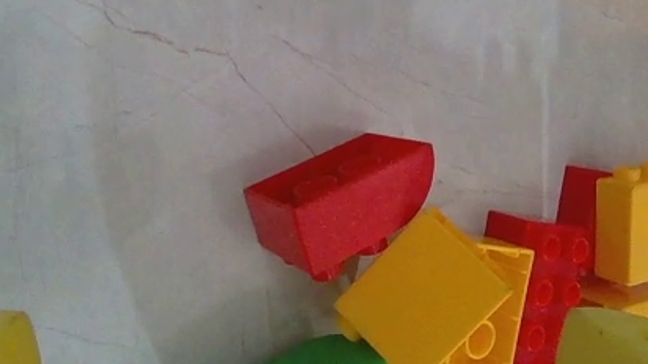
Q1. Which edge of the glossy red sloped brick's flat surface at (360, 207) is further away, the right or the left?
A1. the right edge

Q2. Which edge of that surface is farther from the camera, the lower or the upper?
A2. the lower edge

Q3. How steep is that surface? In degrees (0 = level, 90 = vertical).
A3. 1°

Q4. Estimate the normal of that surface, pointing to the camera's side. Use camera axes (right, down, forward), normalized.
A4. [0.51, 0.17, -0.84]

